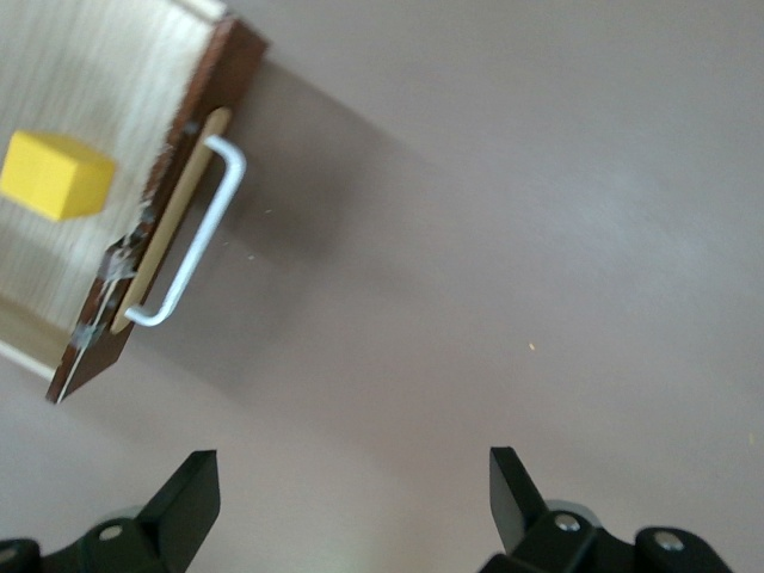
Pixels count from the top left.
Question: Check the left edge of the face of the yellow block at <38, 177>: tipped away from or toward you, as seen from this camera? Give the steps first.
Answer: Normal (right, down, forward): (-0.10, 0.23, -0.97)
Result: away

